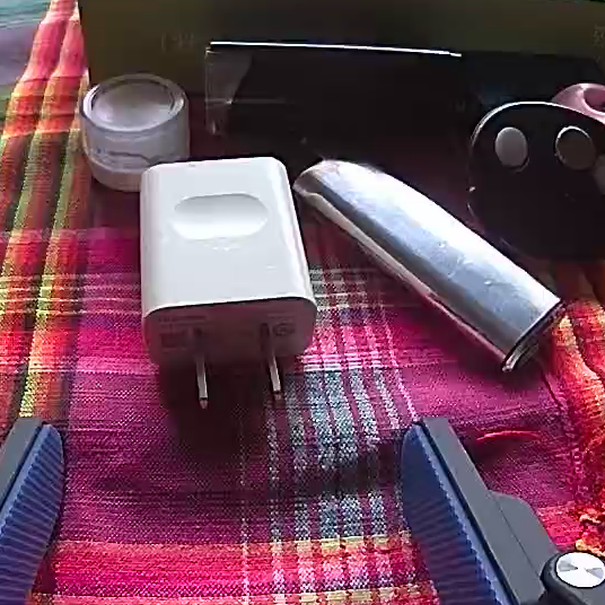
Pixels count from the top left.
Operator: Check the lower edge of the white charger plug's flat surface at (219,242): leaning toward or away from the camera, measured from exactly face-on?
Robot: toward the camera
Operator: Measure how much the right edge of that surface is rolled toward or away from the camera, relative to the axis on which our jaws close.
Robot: toward the camera by 1°
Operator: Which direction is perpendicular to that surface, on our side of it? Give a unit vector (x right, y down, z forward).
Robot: [0.07, -0.59, -0.80]
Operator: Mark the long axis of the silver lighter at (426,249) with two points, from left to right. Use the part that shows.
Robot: (310,160) and (539,341)
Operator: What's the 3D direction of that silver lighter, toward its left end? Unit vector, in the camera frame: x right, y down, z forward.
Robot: [-0.67, -0.61, 0.42]
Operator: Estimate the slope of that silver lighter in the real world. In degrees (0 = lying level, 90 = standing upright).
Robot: 1°
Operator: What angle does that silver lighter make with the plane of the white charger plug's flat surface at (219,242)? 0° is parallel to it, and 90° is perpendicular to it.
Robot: 1°
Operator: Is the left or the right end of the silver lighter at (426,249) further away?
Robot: the left end
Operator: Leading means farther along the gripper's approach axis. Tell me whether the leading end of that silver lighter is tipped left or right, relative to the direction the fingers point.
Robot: left
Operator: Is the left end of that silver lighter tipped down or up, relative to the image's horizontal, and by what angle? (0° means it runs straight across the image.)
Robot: up by 38°
